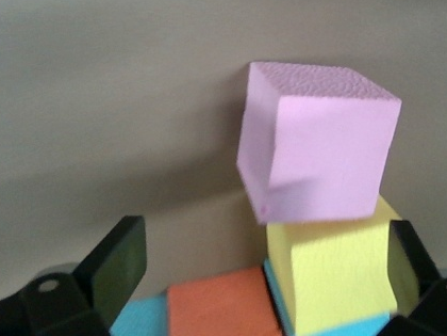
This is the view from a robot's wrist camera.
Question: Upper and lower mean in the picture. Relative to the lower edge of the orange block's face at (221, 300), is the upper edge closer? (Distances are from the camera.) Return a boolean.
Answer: false

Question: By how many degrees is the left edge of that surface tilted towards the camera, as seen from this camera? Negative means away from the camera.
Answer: -7

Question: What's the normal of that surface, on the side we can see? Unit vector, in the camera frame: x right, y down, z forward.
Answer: x=-0.08, y=-0.86, z=-0.51

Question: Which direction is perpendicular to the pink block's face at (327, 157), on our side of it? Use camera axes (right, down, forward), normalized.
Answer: x=0.11, y=0.49, z=-0.87

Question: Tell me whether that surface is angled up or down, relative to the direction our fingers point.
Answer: down

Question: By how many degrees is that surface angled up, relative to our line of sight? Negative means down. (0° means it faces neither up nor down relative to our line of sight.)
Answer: -29

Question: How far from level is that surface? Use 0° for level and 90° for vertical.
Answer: 2°

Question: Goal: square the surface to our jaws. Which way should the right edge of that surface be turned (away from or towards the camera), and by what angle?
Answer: turn it 15° towards the camera

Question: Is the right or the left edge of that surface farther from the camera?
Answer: right

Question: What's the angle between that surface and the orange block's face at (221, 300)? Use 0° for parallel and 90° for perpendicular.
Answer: 89°

